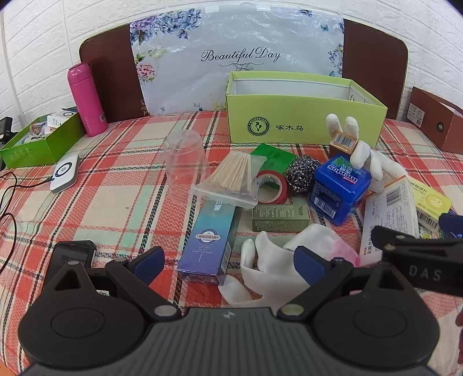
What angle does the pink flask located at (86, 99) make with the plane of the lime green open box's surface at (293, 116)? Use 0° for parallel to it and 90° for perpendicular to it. 2°
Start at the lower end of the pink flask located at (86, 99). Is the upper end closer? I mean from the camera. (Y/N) Y
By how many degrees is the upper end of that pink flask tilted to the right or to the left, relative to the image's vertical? 18° left
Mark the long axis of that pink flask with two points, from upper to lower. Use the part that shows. (76, 64) and (99, 134)
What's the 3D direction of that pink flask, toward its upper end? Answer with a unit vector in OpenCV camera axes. [-0.04, -0.73, -0.68]
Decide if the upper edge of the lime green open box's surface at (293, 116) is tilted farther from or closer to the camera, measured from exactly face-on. Closer
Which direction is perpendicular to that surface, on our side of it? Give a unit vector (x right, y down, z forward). [-0.04, 0.71, -0.70]
